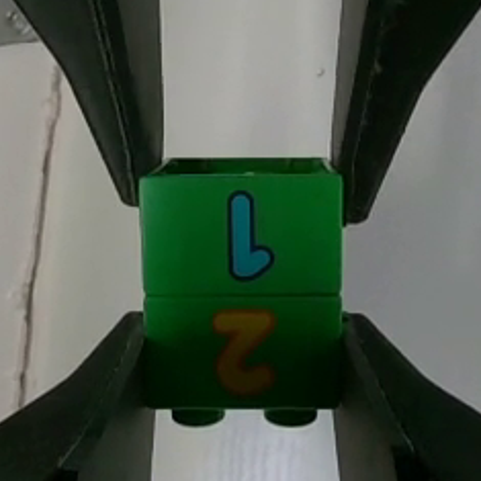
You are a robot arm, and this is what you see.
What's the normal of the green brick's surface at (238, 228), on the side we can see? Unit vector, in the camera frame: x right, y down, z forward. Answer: x=-0.06, y=0.16, z=-0.99
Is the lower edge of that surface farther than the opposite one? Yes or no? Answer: Yes.
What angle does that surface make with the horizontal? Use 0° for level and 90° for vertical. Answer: 26 deg.
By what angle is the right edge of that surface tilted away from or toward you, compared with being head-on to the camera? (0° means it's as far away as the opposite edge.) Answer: 4 deg toward me.
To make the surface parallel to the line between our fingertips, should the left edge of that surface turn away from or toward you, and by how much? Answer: Turn it 3 deg toward me.
